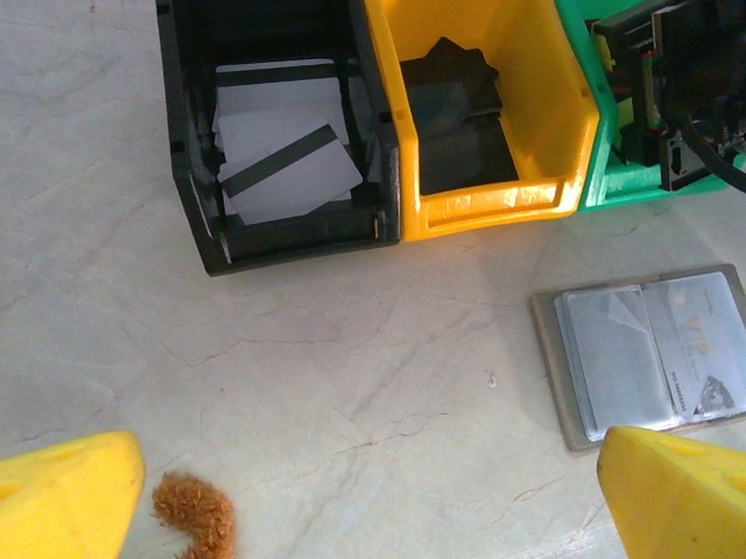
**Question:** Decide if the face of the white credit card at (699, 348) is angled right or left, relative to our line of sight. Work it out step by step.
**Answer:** Normal (right, down, forward): (0.13, -0.27, -0.95)
Result: right

